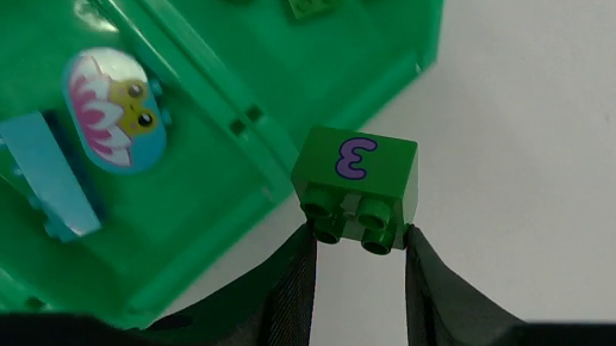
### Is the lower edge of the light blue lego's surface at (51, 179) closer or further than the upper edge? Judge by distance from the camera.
Further

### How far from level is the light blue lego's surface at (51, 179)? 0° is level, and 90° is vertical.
2°

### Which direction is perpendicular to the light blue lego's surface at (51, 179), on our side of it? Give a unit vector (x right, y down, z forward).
[0.23, 0.17, -0.96]

